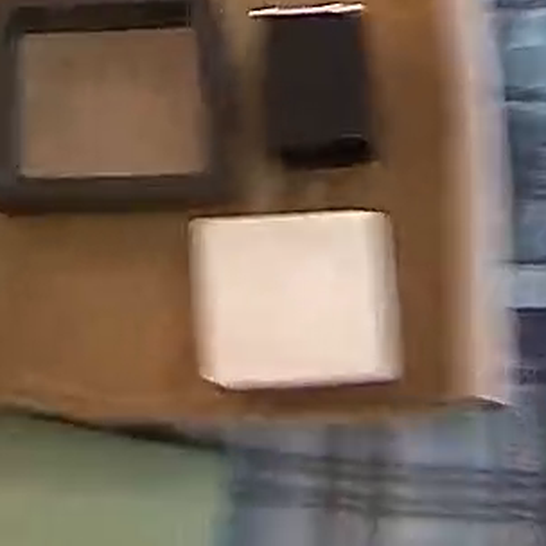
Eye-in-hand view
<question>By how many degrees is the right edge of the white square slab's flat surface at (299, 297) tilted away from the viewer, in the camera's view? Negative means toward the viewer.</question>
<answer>-4</answer>
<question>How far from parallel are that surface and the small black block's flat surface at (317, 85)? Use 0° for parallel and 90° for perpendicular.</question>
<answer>3 degrees</answer>
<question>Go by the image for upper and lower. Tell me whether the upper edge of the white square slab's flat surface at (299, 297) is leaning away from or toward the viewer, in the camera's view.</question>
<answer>Away from the viewer</answer>
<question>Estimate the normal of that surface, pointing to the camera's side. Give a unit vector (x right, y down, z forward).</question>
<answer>(-0.09, -0.20, -0.98)</answer>
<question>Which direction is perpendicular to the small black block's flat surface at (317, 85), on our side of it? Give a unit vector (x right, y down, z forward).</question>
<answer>(-0.03, -0.21, -0.98)</answer>
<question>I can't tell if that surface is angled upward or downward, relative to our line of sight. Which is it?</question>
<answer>Upward</answer>
